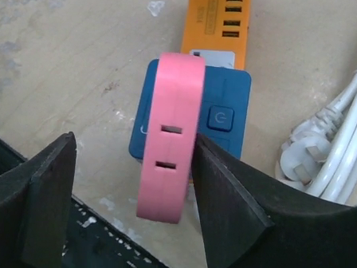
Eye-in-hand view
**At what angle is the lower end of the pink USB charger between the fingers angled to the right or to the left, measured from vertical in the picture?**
to the left by 8°

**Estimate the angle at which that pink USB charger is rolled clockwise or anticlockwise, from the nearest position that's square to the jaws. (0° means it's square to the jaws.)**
clockwise by 9°

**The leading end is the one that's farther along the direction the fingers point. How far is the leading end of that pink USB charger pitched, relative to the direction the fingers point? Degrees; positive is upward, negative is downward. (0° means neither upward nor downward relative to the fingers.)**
50

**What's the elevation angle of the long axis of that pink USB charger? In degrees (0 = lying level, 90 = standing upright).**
25°

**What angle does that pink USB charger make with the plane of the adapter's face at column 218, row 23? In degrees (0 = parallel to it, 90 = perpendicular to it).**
26°

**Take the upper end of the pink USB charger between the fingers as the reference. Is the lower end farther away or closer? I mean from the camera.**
farther away

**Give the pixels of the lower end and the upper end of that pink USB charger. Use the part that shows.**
column 160, row 221 and column 183, row 53

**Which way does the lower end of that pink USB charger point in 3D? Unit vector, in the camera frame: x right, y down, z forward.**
(-0.14, 0.96, 0.24)

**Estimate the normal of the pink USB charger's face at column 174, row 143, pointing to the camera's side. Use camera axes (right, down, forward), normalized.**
(0.03, 0.25, -0.97)

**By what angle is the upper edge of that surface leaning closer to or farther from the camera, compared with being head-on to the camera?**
closer to the camera by 16°

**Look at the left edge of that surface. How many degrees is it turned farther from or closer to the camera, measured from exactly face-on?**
closer to the camera by 1°

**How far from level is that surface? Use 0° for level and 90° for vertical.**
29°

